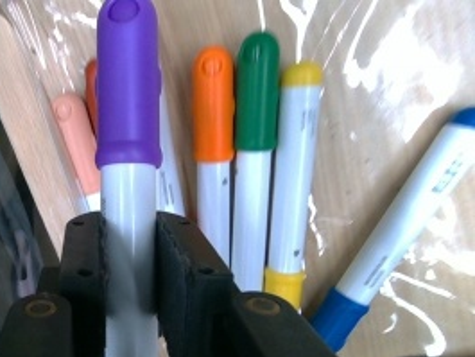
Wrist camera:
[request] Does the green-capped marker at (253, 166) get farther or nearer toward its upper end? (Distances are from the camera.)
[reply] nearer
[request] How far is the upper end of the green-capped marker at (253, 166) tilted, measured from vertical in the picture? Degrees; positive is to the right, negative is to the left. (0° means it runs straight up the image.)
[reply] 3
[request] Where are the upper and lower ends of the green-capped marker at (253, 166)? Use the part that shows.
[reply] (260, 32) and (245, 290)
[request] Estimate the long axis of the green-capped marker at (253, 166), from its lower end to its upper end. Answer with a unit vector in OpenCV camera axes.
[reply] x=0.03, y=-0.98, z=-0.20
